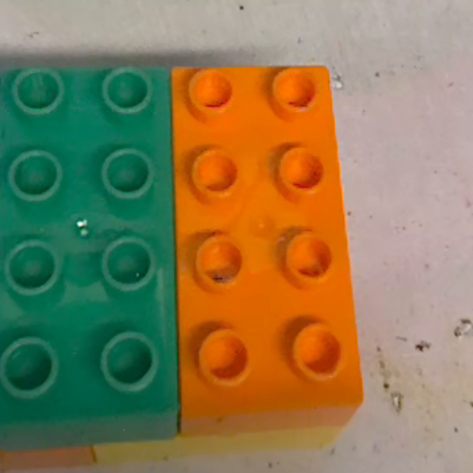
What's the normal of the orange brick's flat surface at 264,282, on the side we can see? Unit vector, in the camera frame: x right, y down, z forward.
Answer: (0.04, -0.34, -0.94)
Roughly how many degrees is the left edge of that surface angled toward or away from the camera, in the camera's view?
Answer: 4° toward
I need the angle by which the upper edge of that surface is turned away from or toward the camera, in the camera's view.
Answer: 18° away
